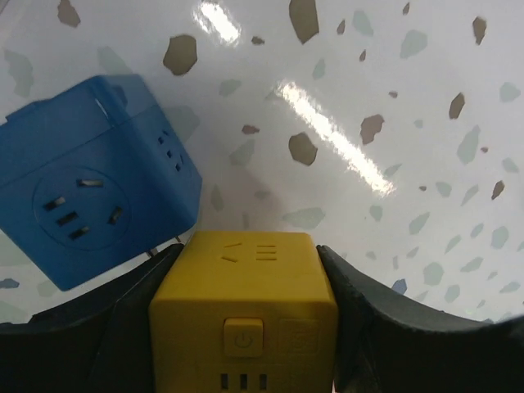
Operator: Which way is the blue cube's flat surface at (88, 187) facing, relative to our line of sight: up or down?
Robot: down
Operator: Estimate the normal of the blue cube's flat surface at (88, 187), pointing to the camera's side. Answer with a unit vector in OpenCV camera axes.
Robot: (0.18, 0.34, -0.92)
